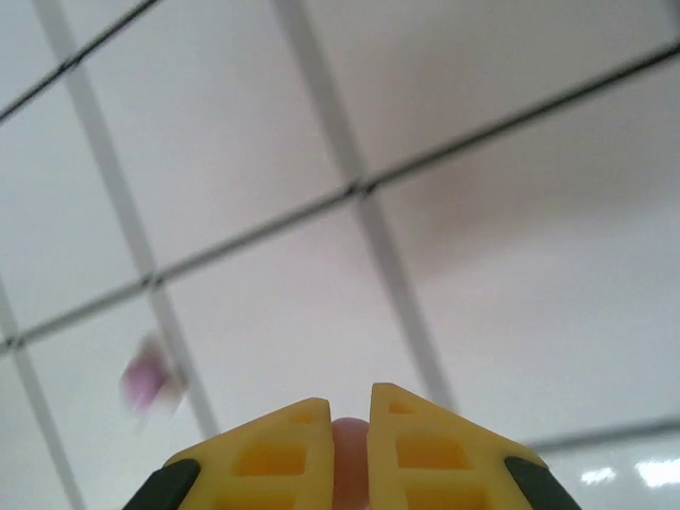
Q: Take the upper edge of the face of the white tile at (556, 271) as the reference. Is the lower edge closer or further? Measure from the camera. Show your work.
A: Normal (right, down, forward): x=-0.33, y=0.12, z=-0.94
Result: further
